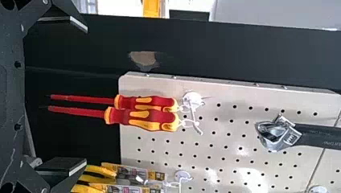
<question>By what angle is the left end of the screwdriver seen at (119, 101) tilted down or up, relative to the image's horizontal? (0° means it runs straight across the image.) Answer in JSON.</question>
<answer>{"direction": "up", "degrees": 4}</answer>
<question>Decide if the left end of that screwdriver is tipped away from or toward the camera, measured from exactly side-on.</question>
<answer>Away.</answer>
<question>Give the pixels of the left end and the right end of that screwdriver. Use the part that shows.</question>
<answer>(49, 97) and (178, 105)</answer>
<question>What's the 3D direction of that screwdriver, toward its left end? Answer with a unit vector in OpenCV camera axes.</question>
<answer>[-0.98, -0.05, 0.20]</answer>
